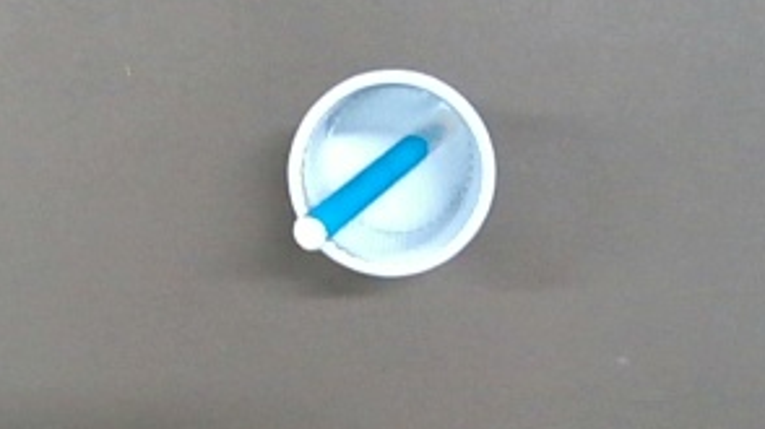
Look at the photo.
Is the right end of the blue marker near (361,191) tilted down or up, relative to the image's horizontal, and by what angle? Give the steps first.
Ends: right (426,139); left (297,242)
Result: 39° up.

